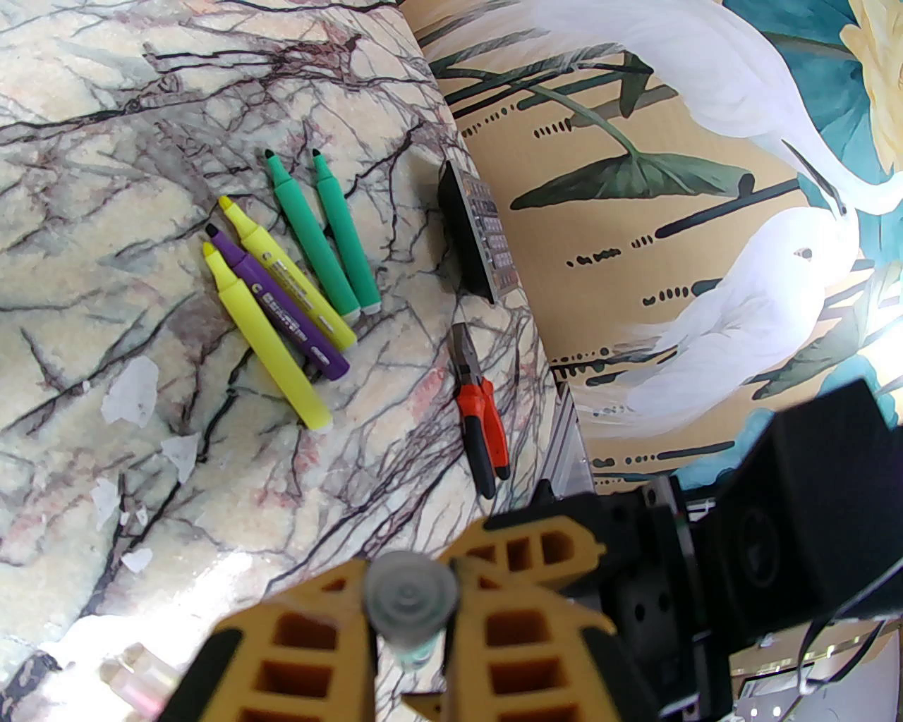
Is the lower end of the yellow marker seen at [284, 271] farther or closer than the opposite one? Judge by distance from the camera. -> farther
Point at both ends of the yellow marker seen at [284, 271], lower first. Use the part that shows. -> [352, 346] and [219, 197]
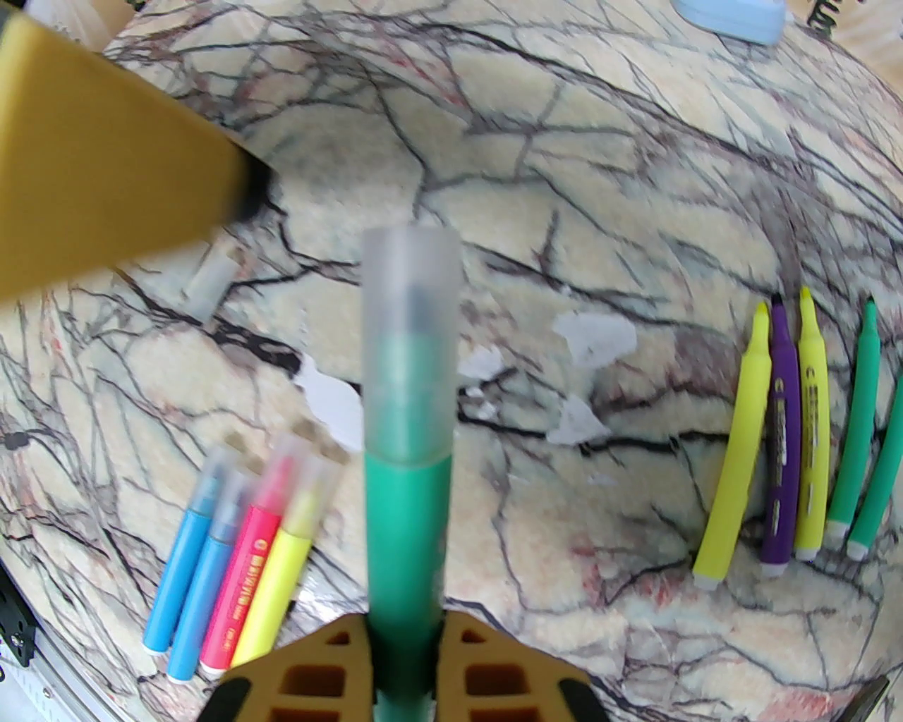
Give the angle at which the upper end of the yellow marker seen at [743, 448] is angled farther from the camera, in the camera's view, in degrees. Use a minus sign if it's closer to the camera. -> 8
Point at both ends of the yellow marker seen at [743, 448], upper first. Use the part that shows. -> [761, 303] and [702, 588]
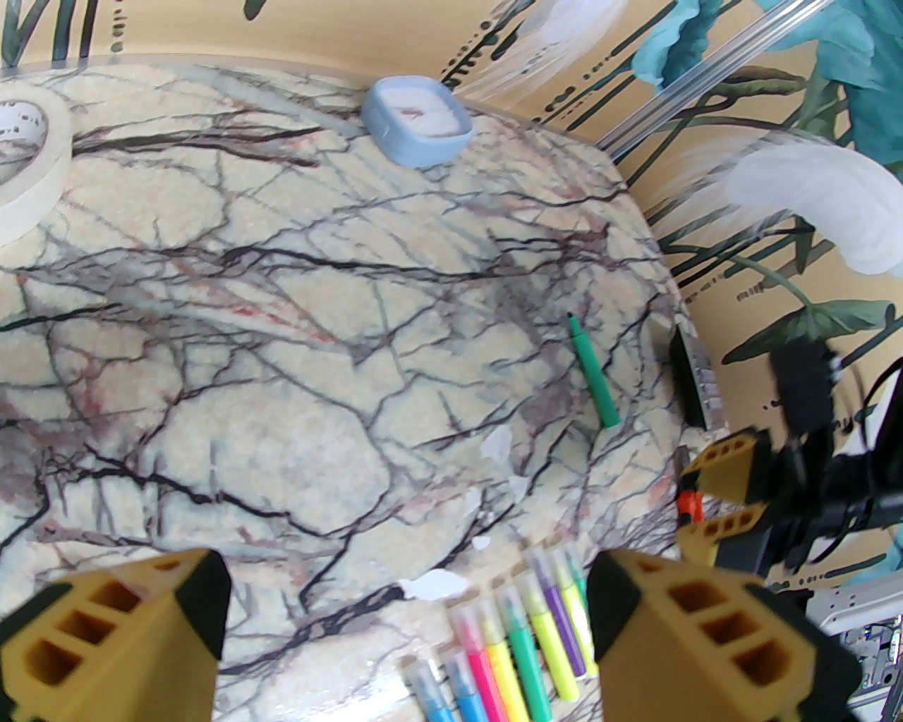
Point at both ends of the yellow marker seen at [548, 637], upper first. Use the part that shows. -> [522, 572] and [572, 701]
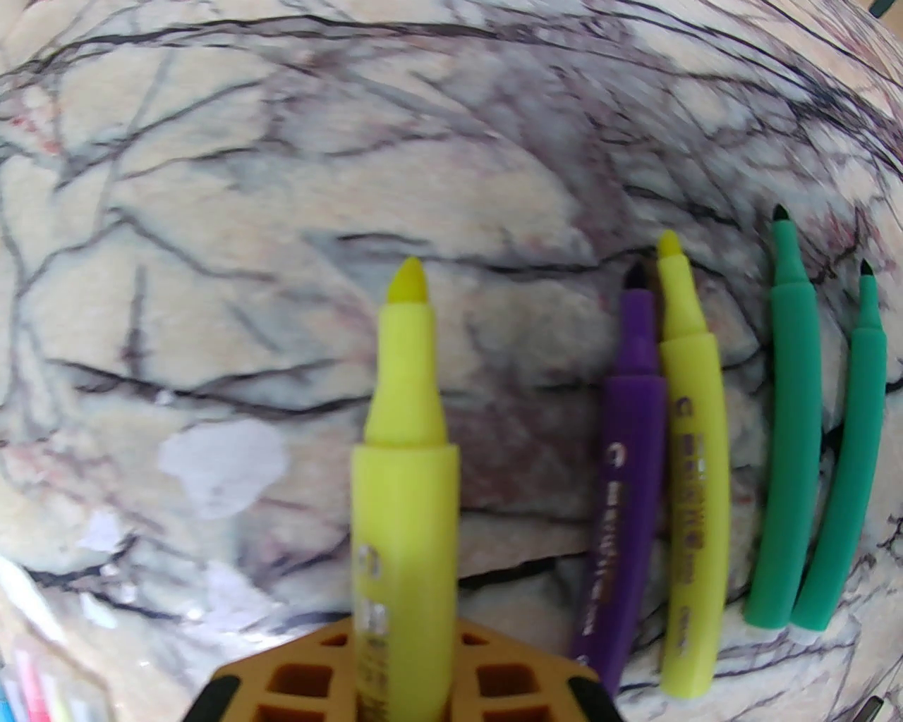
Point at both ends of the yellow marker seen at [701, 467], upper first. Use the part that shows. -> [666, 231] and [682, 698]
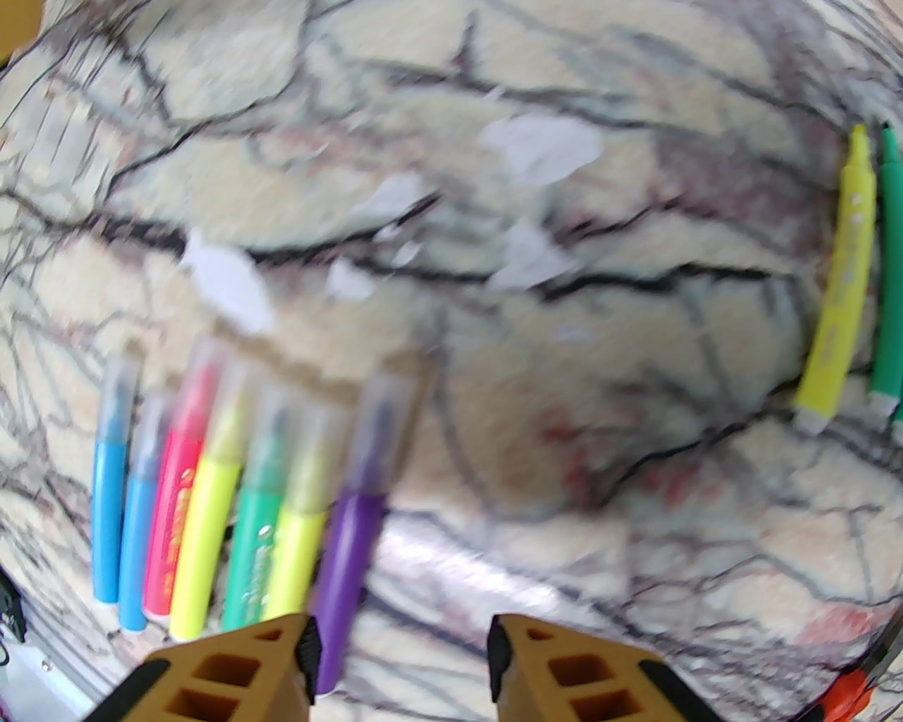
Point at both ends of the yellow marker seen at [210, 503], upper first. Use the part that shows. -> [248, 362] and [185, 642]
